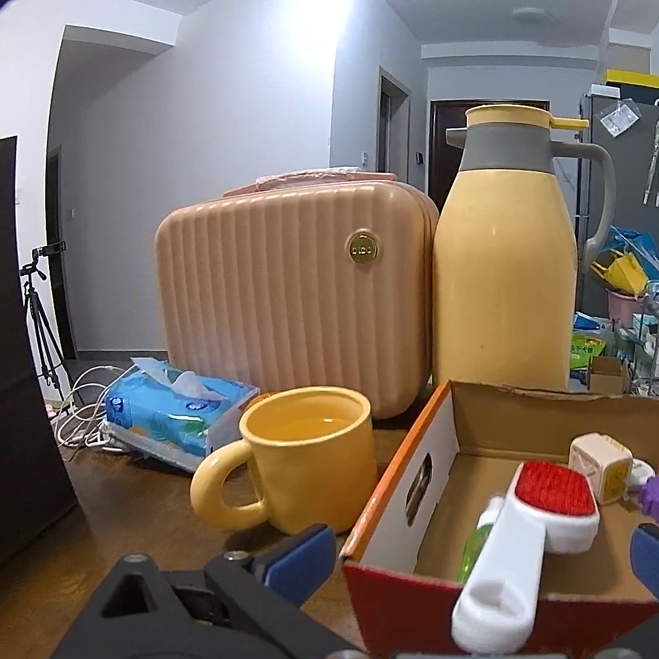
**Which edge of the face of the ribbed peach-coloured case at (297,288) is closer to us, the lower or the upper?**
The upper edge.

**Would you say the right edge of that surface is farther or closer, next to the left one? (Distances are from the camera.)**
Closer.

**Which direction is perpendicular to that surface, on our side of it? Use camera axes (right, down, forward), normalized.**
(-0.37, 0.25, -0.89)

